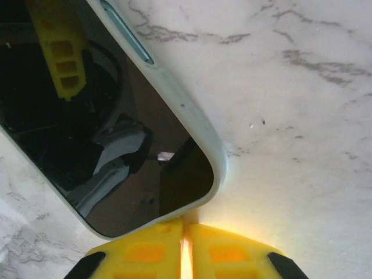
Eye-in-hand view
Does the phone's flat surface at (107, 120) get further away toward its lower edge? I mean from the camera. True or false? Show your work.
Normal (right, down, forward): [-0.36, 0.35, -0.86]
Result: true

